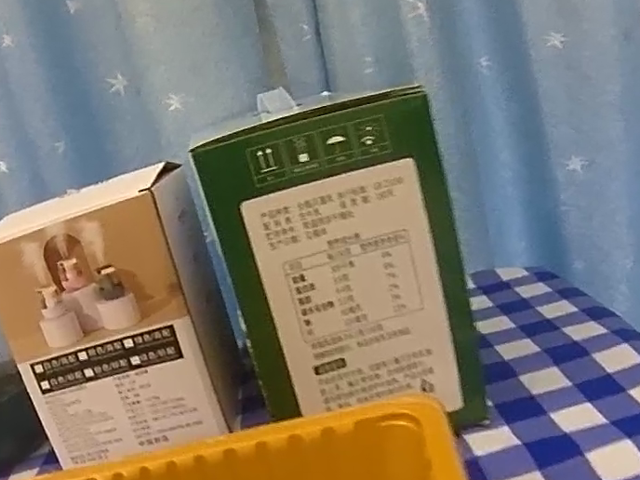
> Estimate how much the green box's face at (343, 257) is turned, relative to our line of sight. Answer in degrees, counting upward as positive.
-13
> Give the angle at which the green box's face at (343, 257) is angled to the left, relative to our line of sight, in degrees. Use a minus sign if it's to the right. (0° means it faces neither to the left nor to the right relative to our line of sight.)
-11
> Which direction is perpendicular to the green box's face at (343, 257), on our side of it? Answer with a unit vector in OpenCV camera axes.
[0.15, 0.19, -0.97]
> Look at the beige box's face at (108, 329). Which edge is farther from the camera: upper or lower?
Lower
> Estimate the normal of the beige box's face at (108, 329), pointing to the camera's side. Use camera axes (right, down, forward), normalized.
[0.02, 0.22, -0.98]
